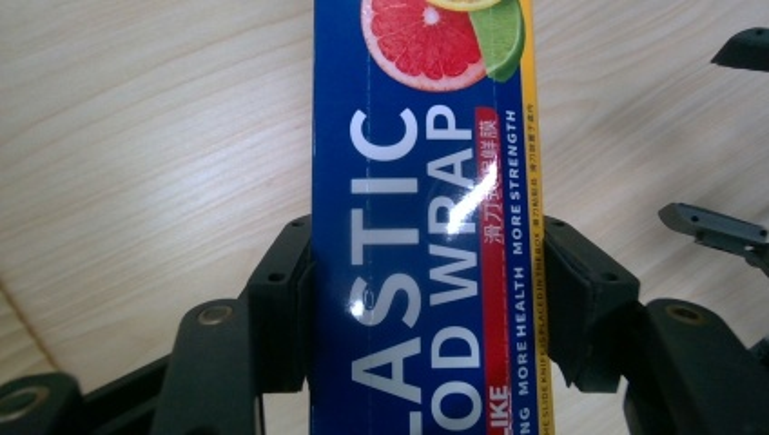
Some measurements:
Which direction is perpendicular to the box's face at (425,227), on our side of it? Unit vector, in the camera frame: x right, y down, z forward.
(0.03, -0.13, -0.99)
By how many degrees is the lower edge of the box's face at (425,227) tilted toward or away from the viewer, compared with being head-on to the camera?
toward the viewer by 6°
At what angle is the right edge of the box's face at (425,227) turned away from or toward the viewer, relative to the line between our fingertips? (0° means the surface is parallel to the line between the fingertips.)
away from the viewer by 2°
